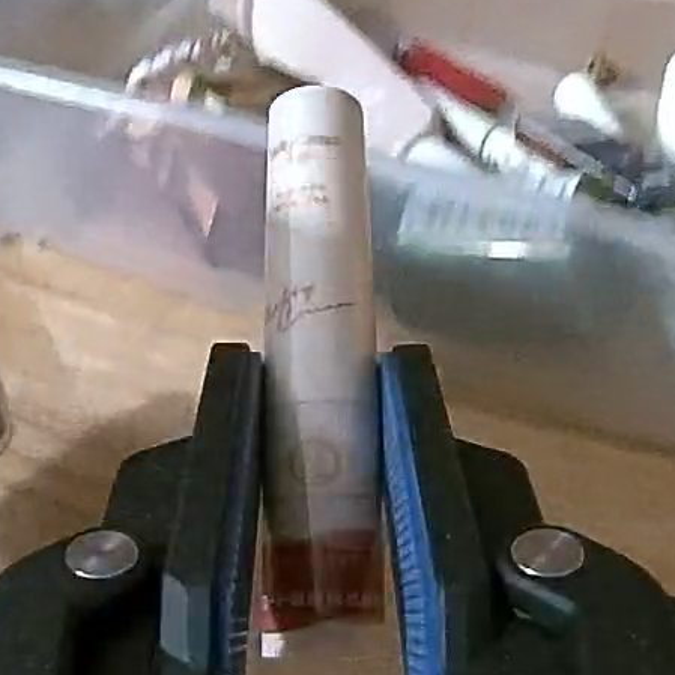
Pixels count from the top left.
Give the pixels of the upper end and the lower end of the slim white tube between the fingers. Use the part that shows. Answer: [316, 86] and [323, 633]
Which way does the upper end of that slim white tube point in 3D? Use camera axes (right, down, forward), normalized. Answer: x=-0.02, y=-0.94, z=0.33
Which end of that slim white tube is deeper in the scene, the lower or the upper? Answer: upper
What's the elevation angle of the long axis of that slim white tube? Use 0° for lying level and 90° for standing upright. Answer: 19 deg
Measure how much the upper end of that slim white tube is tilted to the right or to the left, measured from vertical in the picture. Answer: left by 1 deg
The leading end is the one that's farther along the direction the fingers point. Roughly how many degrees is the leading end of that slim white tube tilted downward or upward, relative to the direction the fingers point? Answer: up by 44 deg
